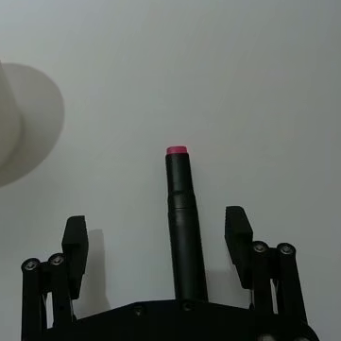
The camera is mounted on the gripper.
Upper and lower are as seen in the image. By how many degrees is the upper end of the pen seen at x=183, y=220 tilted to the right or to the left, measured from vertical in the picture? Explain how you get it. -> Ends: upper x=176, y=146; lower x=190, y=301
Result: to the left by 5°
